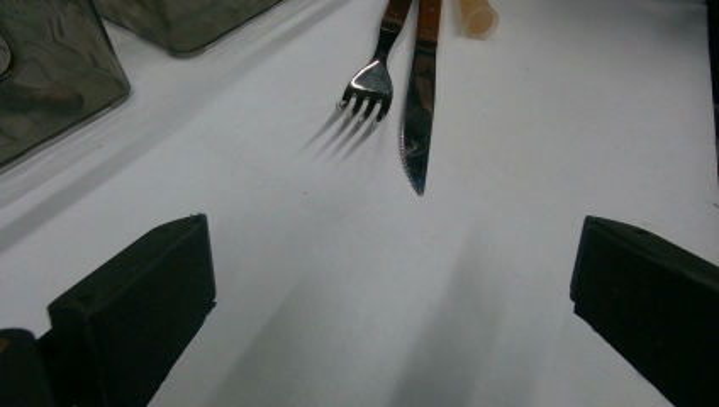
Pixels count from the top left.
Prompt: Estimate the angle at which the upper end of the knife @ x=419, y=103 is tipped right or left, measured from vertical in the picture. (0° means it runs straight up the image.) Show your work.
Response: Ends: upper x=430, y=0; lower x=410, y=193
Result: right by 6°

